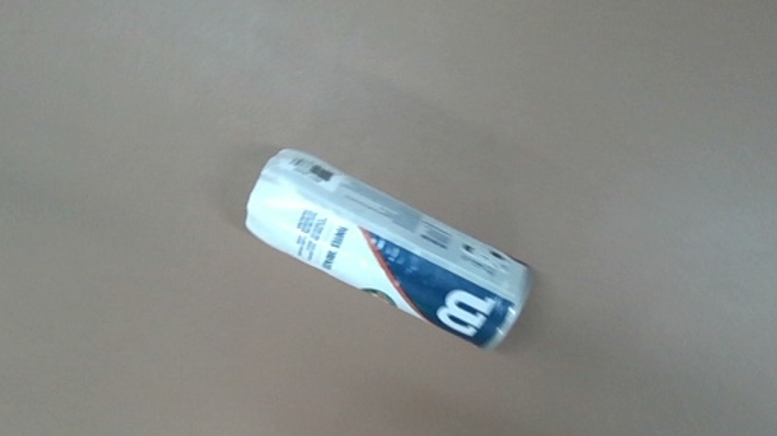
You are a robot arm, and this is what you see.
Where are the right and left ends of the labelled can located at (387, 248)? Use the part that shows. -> (518, 314) and (255, 183)
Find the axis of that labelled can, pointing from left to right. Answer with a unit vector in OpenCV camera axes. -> x=0.89, y=0.44, z=-0.08
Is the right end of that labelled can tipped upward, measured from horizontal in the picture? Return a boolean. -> false
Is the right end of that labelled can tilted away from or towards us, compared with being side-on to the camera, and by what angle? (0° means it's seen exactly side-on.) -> 4° towards us
